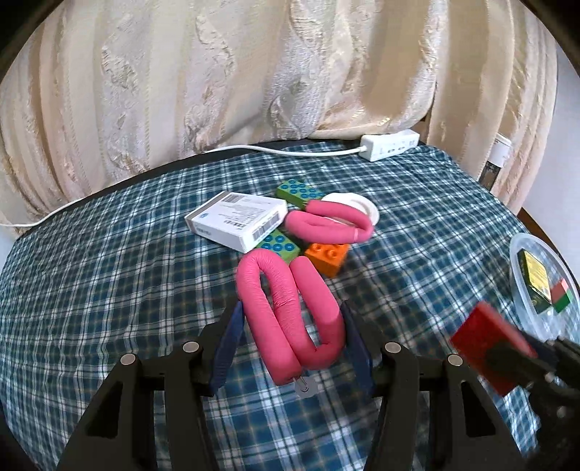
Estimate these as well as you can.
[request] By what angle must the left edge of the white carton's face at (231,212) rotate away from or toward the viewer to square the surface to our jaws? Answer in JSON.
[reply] {"turn": "toward", "degrees": 11}
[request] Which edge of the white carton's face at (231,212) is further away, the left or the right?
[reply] The left edge
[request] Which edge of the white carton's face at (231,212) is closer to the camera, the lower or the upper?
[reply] The lower edge
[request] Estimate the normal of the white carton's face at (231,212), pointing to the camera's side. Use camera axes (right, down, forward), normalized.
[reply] [-0.18, -0.80, -0.57]
